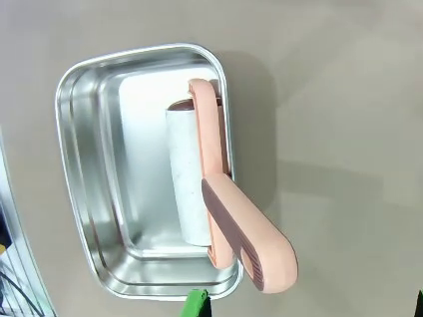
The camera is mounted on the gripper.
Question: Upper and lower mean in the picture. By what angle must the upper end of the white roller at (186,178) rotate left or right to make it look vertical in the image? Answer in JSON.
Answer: {"turn": "right", "degrees": 8}

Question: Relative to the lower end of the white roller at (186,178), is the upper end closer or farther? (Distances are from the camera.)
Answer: closer

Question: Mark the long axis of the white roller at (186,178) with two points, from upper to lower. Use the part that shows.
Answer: (178,108) and (197,247)

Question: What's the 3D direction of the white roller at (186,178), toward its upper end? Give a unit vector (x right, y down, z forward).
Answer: x=-0.10, y=-0.96, z=-0.25

